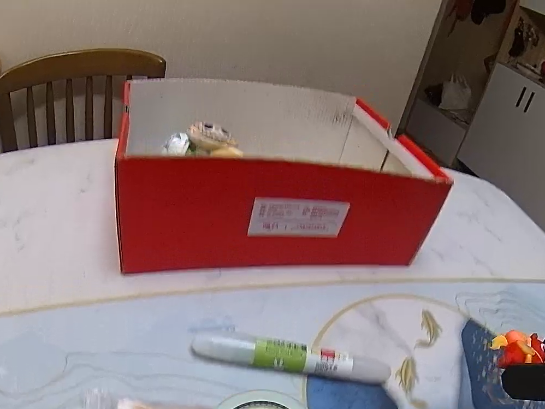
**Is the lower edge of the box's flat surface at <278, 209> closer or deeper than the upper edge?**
Deeper.

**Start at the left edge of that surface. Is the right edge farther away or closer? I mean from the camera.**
Farther away.

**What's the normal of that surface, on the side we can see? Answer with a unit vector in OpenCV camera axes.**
x=0.24, y=0.59, z=-0.77

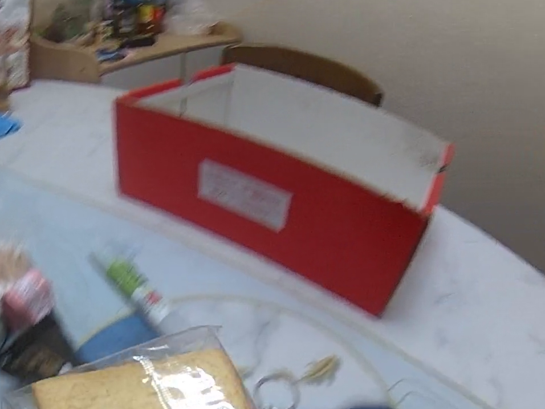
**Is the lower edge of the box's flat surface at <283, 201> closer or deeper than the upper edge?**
Deeper.

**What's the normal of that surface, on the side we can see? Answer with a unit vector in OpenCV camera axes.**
x=-0.46, y=0.43, z=-0.77

